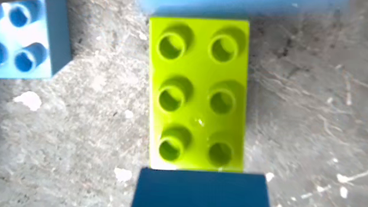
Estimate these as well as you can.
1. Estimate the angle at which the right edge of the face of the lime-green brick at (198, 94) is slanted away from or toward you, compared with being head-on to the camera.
Toward me by 5 degrees.
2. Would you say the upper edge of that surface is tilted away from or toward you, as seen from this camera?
Toward me.
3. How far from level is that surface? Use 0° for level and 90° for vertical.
1 degree.
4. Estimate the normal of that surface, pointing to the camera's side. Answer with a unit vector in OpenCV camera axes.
(-0.11, 0.39, -0.91)
